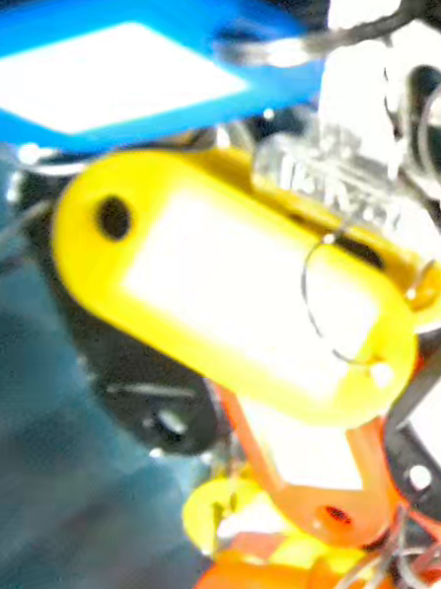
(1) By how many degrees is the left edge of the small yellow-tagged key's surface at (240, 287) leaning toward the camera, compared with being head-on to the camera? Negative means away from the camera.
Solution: -34
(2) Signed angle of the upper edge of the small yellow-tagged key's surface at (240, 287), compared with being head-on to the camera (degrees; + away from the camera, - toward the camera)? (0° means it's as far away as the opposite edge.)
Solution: -16
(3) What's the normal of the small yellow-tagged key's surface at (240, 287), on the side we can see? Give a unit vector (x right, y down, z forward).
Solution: x=-0.56, y=0.23, z=-0.80
